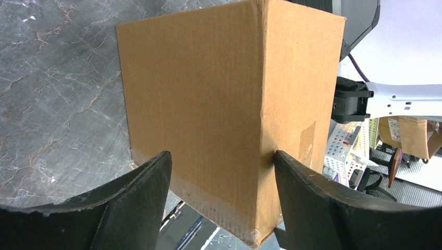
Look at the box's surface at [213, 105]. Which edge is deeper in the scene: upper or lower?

the lower edge

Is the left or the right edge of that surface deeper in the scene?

the left edge

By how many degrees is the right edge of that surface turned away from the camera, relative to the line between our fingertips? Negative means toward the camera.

-45

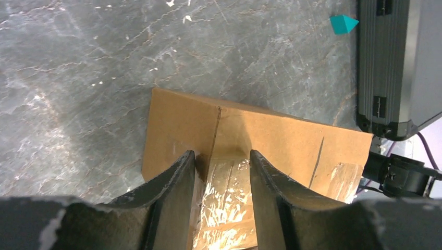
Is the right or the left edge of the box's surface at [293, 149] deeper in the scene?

the right edge

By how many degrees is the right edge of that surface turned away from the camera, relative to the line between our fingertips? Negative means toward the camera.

32

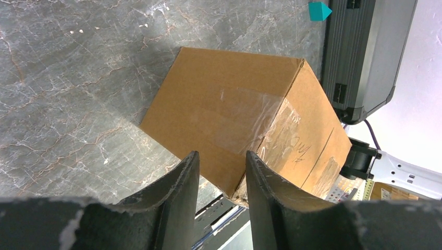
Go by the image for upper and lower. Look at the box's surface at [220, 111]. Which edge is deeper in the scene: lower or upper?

the upper edge

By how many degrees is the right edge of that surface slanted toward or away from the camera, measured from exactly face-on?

toward the camera by 40 deg

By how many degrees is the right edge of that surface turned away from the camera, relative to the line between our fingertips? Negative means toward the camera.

-36

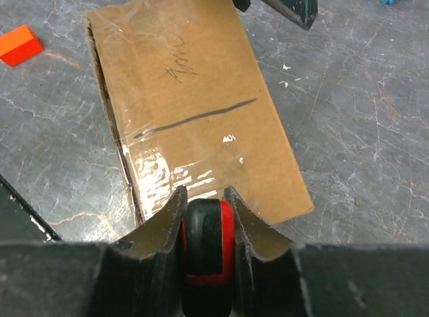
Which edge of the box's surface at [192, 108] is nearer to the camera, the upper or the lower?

the lower edge

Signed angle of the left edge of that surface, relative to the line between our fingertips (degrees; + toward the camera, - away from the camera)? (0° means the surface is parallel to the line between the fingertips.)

1

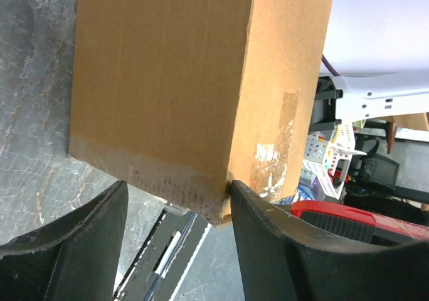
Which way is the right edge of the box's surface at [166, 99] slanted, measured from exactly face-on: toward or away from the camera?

toward the camera

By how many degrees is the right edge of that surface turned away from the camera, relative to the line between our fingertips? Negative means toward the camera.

-42

